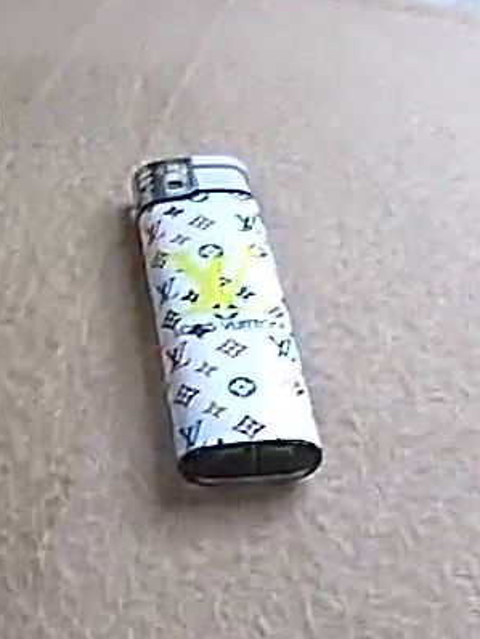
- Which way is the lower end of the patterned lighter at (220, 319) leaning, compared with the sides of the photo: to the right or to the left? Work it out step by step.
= Ends: lower (250, 486); upper (186, 155)
Result: To the right
